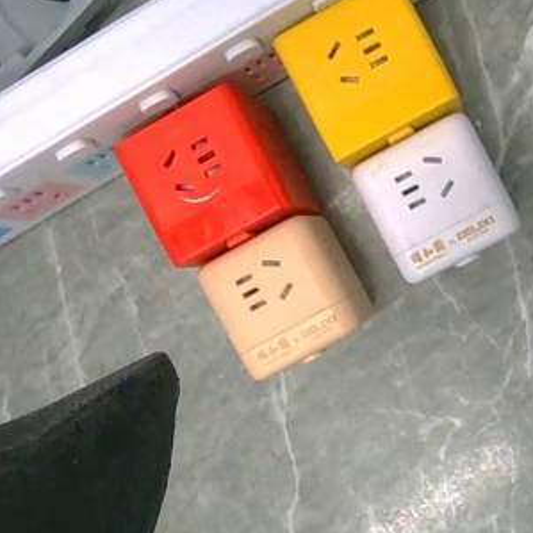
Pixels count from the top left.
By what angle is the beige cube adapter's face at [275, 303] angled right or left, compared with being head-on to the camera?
Left by 13°

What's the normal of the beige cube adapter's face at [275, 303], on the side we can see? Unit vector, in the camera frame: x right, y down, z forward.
(-0.24, 0.05, -0.97)

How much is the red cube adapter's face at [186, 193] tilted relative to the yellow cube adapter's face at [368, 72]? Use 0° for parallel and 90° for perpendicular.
1°

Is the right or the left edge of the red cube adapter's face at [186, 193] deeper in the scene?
The left edge

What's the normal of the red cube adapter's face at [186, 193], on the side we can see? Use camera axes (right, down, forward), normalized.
(-0.28, 0.03, -0.96)

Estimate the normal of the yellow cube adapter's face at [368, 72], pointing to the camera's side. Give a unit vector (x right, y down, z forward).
(-0.29, 0.04, -0.96)

